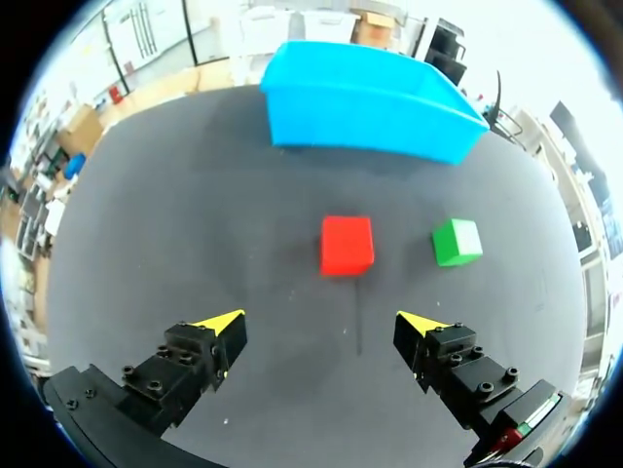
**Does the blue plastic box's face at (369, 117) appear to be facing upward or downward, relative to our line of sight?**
down

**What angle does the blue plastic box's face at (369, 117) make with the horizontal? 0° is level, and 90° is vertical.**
87 degrees

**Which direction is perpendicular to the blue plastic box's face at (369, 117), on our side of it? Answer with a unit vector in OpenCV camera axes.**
x=0.00, y=0.94, z=-0.35

